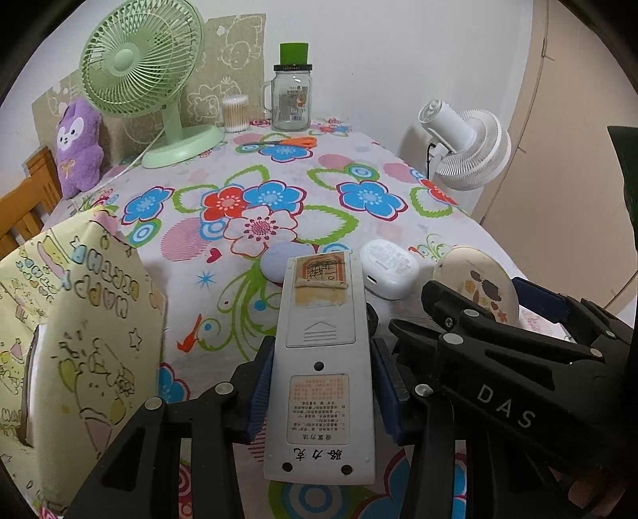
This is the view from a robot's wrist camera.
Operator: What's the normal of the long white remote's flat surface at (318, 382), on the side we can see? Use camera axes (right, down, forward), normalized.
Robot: (-0.20, -0.70, -0.69)
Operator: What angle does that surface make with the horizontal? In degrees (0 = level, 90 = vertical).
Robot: 15 degrees
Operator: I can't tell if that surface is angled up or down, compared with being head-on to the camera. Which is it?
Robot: up
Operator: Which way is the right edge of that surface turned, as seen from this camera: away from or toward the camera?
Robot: toward
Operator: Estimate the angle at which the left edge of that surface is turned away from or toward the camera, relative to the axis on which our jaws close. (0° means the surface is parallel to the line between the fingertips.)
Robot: away by 12 degrees
